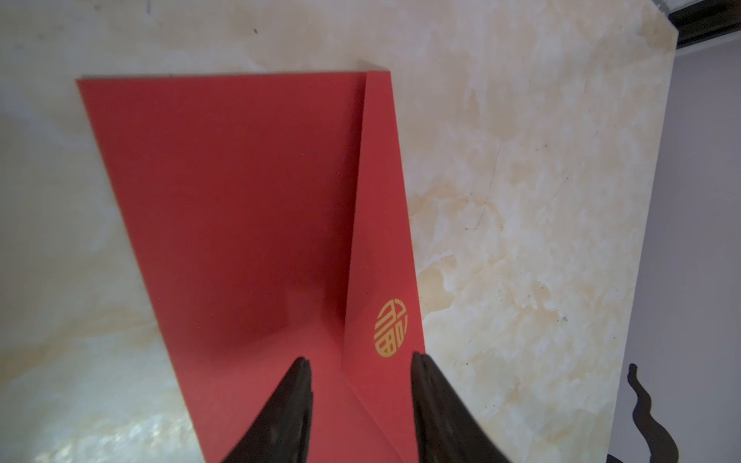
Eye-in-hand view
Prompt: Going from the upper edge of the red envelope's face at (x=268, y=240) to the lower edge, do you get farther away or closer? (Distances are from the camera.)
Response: farther away

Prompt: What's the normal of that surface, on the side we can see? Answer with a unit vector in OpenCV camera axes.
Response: (0.46, 0.12, -0.88)

